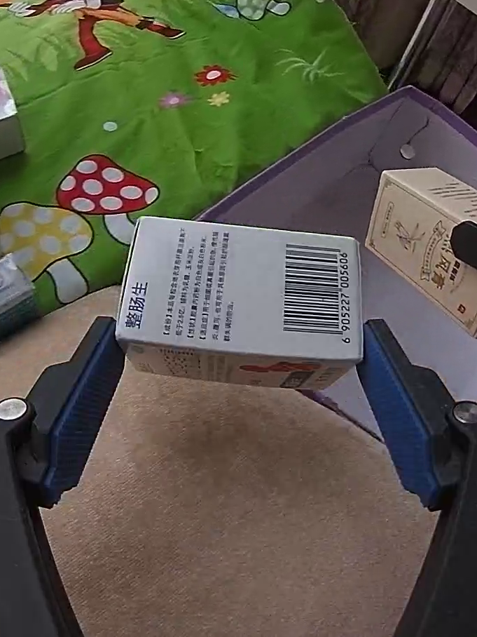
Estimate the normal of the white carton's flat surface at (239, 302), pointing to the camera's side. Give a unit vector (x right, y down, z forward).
x=0.04, y=-0.34, z=-0.94
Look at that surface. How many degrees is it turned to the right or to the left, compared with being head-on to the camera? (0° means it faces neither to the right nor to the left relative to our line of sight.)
right by 3 degrees
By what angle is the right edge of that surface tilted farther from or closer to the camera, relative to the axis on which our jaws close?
farther by 2 degrees
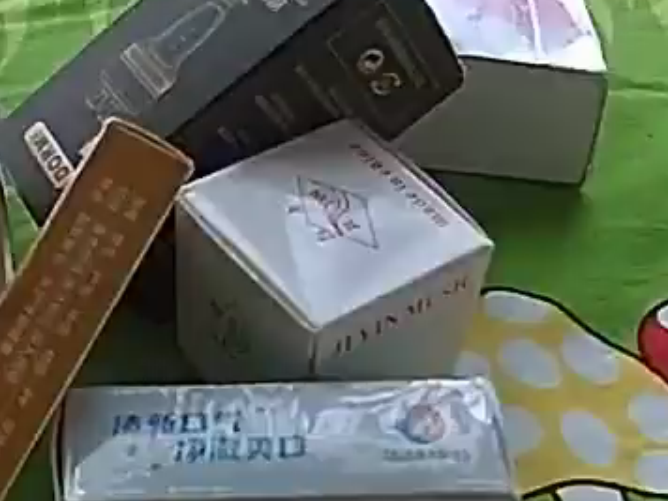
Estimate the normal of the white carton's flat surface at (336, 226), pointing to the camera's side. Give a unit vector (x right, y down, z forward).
x=0.09, y=-0.71, z=-0.70
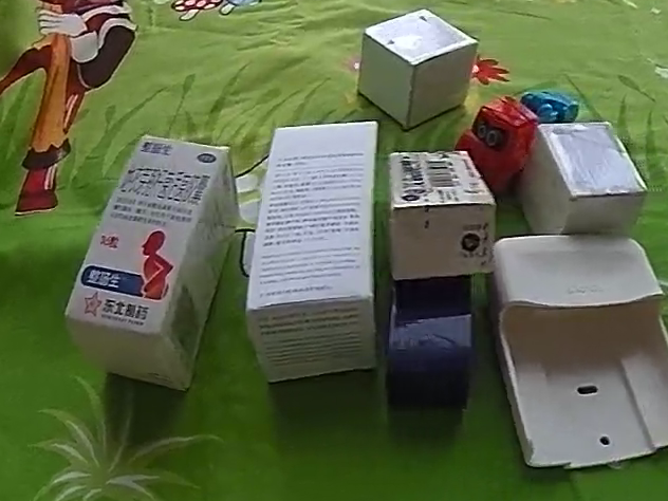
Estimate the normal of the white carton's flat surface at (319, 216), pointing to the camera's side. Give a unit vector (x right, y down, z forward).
x=-0.08, y=-0.67, z=-0.73
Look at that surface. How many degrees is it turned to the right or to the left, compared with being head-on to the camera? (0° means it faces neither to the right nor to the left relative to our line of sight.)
left by 7 degrees
